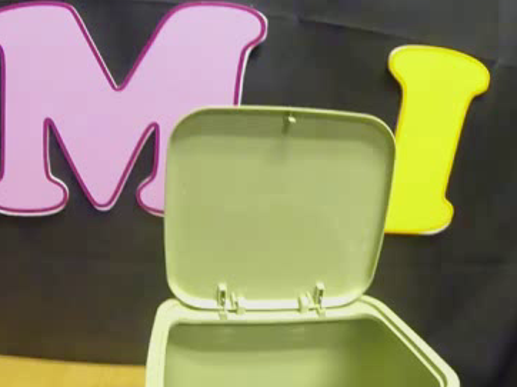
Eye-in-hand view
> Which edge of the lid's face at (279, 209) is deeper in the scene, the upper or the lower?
the lower edge
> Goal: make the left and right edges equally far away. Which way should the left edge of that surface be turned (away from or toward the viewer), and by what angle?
turn it away from the viewer by 11 deg
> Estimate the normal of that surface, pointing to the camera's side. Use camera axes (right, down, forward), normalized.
[0.14, 0.30, -0.94]
